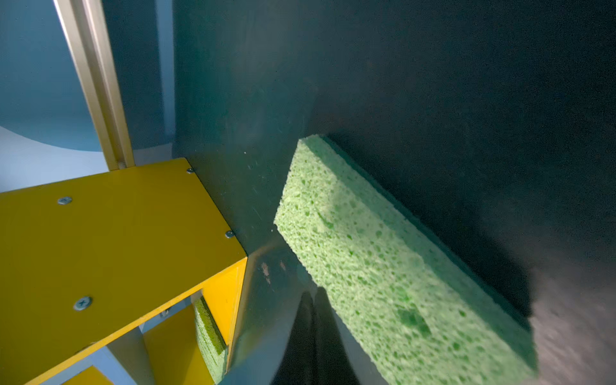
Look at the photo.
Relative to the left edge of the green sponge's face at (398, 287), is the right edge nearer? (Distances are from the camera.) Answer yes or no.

Yes

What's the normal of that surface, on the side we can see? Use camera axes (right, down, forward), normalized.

(-0.70, 0.30, -0.65)

